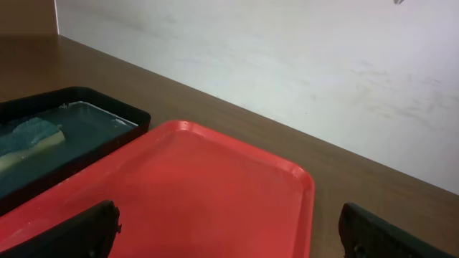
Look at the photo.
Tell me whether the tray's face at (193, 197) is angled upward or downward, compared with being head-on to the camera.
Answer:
Upward
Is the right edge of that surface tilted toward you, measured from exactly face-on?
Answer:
No
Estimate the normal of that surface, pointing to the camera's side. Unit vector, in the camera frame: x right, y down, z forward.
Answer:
x=0.23, y=-0.86, z=-0.46
